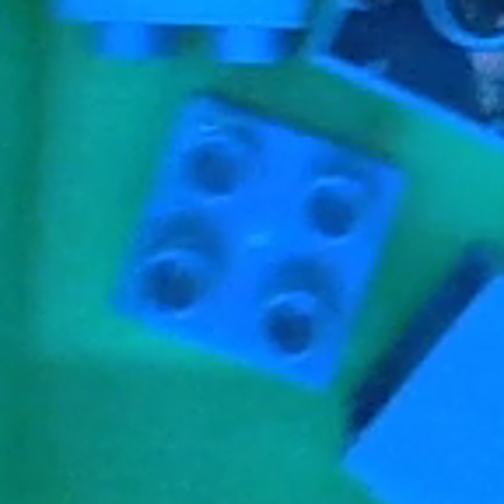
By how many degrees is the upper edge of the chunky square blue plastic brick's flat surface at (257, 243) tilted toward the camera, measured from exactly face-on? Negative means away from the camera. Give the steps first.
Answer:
Normal (right, down, forward): [-0.07, 0.10, -0.99]
Result: 5
